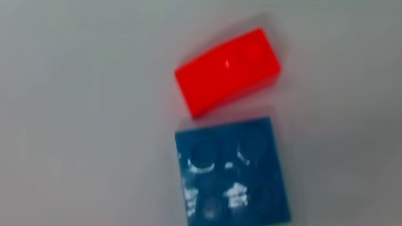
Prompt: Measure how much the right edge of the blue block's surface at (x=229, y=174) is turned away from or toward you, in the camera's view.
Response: 4 deg away

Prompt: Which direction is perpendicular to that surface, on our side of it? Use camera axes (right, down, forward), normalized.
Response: [0.03, -0.16, -0.99]

